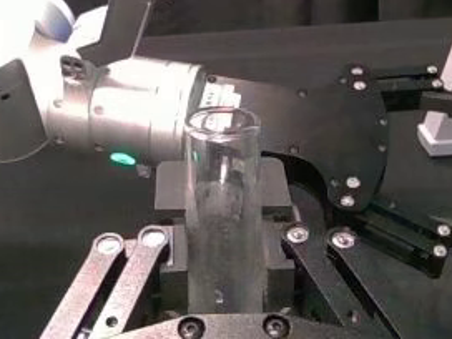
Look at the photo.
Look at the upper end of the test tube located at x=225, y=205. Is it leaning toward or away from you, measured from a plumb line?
Away from me.
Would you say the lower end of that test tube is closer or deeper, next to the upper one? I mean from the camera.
Deeper.
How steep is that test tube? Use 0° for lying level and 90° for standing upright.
62°.
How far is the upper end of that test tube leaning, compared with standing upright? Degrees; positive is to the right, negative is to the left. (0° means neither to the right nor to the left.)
3
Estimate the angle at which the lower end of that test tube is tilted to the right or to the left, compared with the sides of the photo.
1° to the right.
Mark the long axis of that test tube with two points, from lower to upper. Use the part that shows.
x=227, y=314 and x=224, y=107
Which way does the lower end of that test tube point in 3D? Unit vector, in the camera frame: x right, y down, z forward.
(0.00, 0.99, 0.16)
